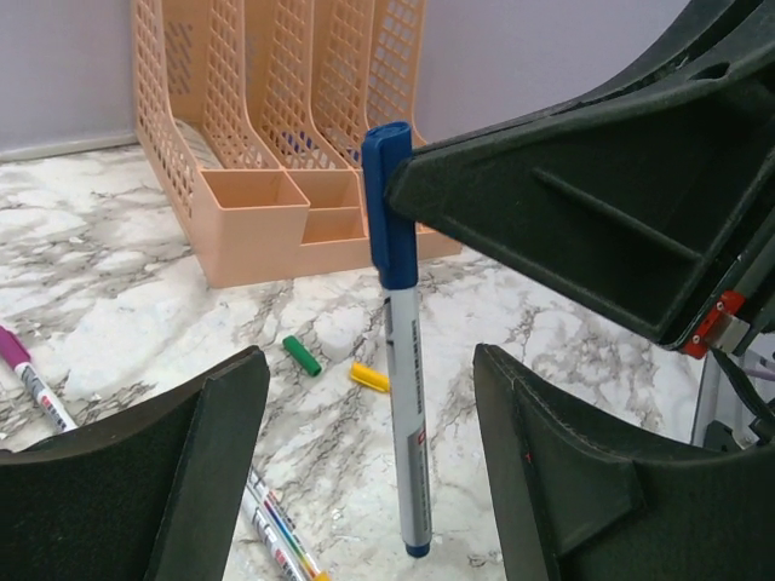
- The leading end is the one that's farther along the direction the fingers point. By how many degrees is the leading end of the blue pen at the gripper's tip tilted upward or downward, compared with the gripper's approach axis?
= upward by 60°
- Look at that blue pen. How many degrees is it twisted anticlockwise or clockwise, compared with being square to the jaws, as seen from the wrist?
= anticlockwise by 7°
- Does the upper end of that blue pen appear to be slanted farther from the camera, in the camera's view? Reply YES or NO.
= NO
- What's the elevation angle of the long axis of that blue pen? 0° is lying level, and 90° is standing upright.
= 60°
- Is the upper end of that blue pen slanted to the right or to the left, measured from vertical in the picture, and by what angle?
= to the left by 6°
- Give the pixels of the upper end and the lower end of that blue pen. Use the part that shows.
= (377,124) and (425,556)
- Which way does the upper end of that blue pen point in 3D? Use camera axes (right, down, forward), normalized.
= [-0.11, -0.94, -0.33]
